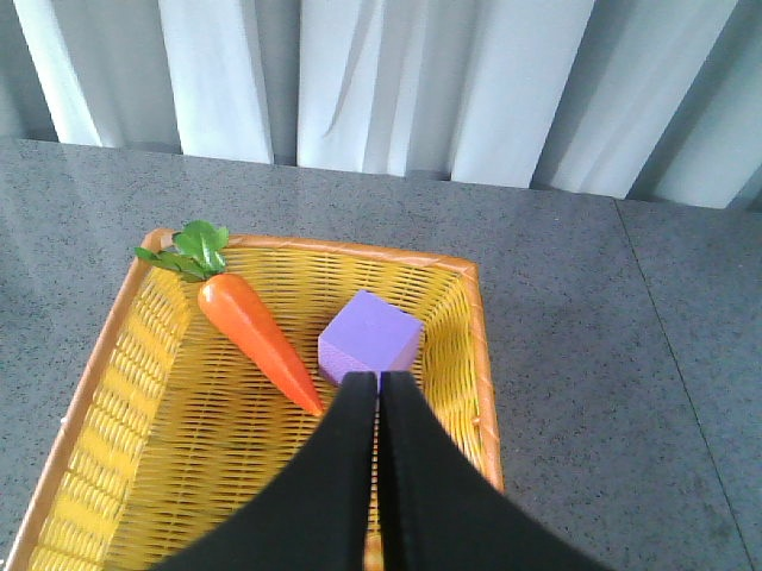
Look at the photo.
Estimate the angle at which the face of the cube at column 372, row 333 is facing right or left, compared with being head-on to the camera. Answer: Right by 5 deg.
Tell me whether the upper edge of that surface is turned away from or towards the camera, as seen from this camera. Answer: Away from the camera.
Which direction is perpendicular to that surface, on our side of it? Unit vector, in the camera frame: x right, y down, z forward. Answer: (0.08, -0.62, -0.78)
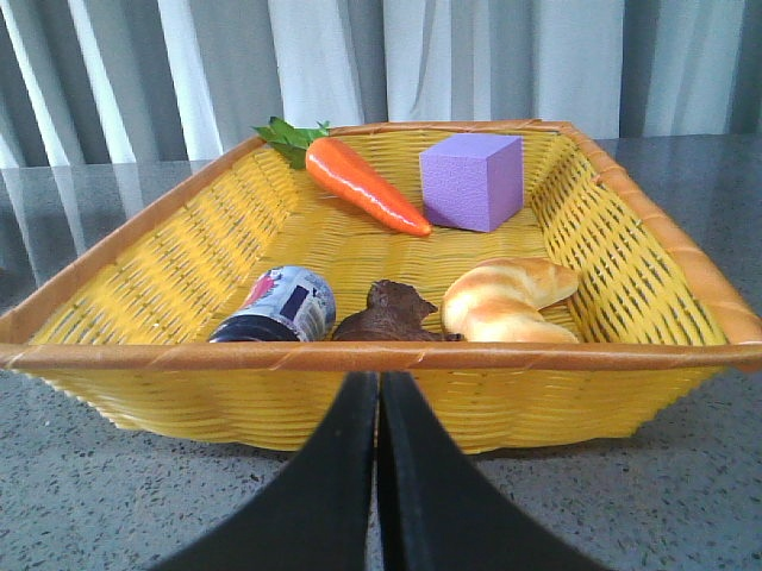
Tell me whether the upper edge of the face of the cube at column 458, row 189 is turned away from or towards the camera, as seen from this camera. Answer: Towards the camera.
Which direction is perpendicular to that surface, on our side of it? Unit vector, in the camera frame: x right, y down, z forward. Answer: (-0.56, 0.44, -0.71)
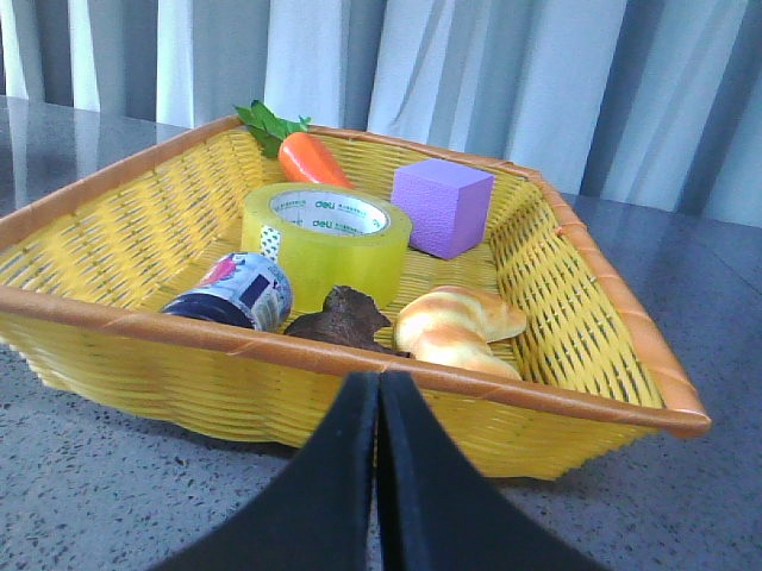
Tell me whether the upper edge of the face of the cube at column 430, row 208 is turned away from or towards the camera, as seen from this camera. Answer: Towards the camera.
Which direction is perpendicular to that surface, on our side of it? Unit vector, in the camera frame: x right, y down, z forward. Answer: (-0.57, 0.31, -0.76)
